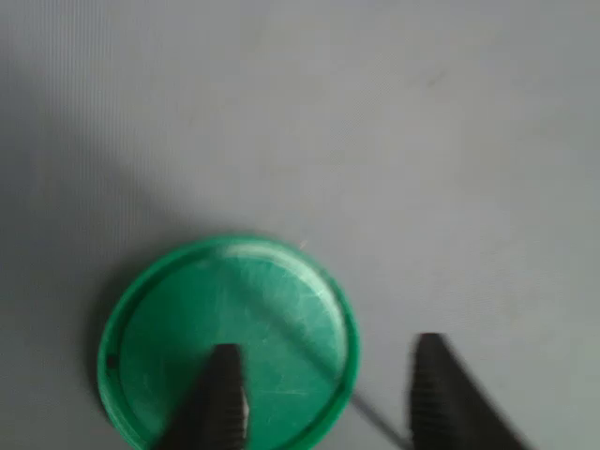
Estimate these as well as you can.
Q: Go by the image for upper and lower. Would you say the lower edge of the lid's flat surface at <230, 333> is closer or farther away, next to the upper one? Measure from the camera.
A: farther away
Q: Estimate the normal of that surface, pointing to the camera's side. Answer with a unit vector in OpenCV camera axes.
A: [0.22, 0.23, -0.95]
